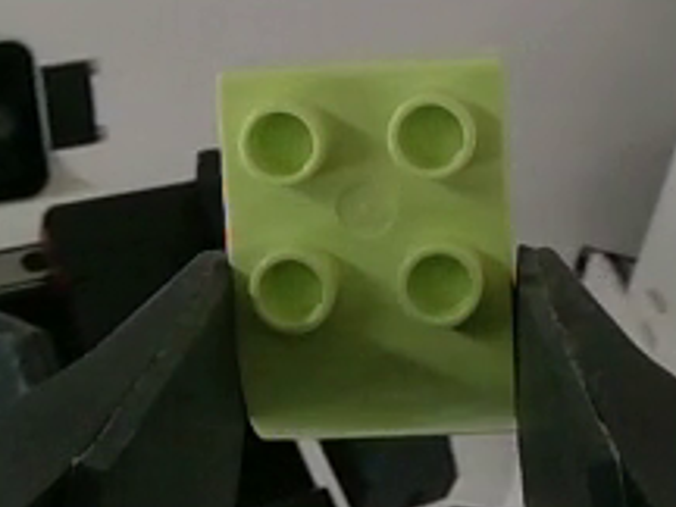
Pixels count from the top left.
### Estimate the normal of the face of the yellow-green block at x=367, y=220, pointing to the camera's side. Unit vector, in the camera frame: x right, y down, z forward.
x=-0.14, y=0.15, z=-0.98

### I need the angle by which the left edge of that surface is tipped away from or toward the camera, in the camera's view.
7 degrees away.

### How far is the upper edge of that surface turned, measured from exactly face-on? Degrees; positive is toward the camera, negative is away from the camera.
7

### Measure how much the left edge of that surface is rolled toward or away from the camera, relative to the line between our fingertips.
3 degrees away.

